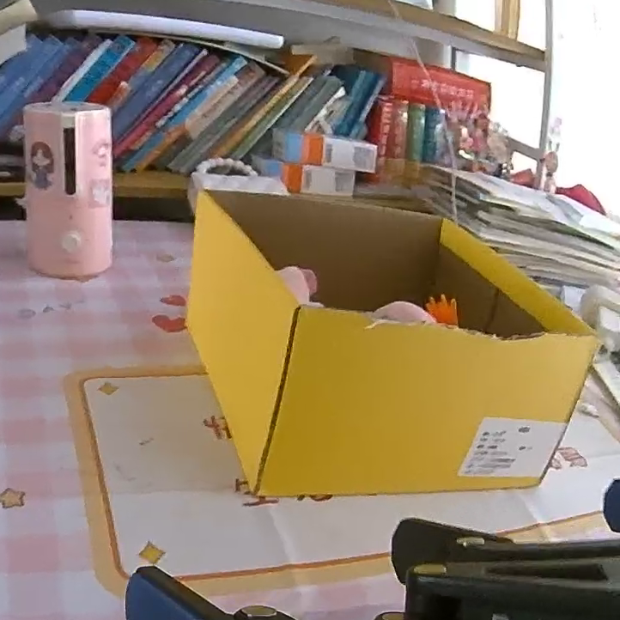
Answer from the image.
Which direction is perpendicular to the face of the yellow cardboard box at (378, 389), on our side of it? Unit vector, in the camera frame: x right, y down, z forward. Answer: x=0.34, y=0.44, z=-0.83
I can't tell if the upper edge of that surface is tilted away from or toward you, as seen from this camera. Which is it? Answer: Toward me.
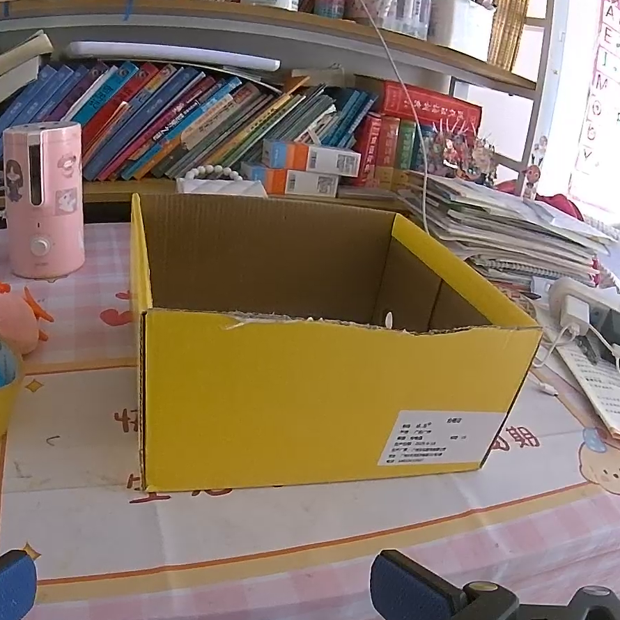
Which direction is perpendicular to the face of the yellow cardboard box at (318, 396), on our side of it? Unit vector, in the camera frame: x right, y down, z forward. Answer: x=0.30, y=0.47, z=-0.83
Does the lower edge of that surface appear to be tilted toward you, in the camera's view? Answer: No.
